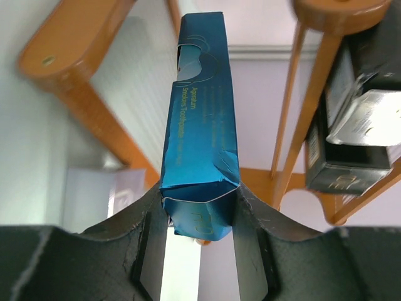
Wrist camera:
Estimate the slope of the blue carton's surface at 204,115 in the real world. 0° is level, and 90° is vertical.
85°
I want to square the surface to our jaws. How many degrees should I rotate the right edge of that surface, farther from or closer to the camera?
turn it 2° farther from the camera
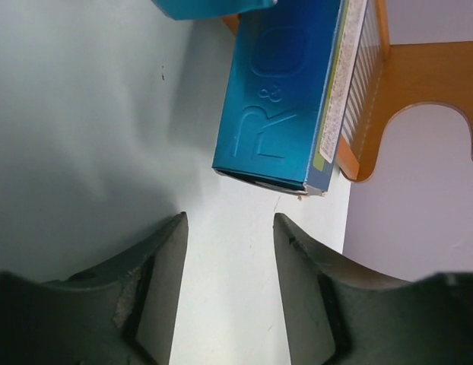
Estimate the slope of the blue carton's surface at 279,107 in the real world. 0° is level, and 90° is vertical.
84°
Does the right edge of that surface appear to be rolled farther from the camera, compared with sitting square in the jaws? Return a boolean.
false
